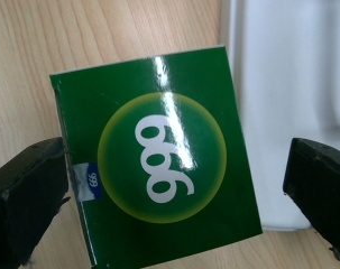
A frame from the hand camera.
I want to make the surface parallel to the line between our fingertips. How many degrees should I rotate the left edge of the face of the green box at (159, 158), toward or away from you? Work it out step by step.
Normal (right, down, forward): x=0.17, y=-0.01, z=-0.99
Line between the fingertips: x=1.00, y=0.01, z=0.07
Result: turn it 6° away from me
